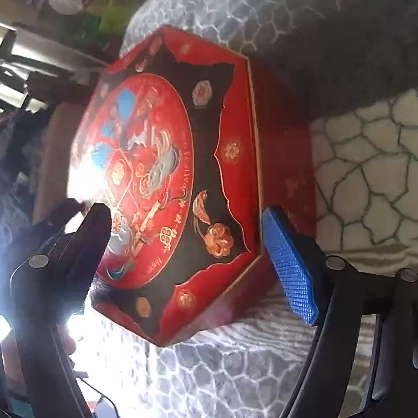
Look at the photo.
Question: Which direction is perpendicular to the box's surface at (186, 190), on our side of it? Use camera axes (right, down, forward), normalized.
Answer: x=-0.61, y=-0.05, z=-0.79

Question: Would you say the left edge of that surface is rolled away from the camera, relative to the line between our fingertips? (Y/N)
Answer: Y

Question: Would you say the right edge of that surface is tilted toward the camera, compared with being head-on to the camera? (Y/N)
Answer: Y

